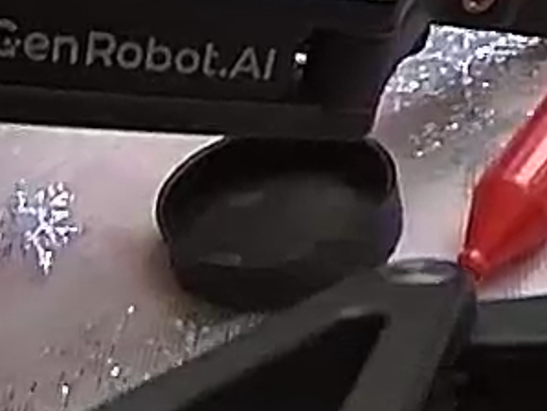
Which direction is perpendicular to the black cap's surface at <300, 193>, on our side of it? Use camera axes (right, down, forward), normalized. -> [-0.25, -0.73, -0.63]
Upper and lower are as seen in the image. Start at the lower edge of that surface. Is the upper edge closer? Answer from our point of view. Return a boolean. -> False
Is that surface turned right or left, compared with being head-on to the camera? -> Left
